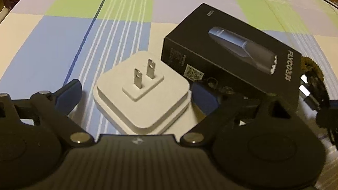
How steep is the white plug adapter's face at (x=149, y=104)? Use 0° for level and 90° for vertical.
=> 1 deg
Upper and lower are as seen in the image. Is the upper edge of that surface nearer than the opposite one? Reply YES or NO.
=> NO
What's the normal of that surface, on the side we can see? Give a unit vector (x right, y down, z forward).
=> (0.16, -0.51, -0.84)
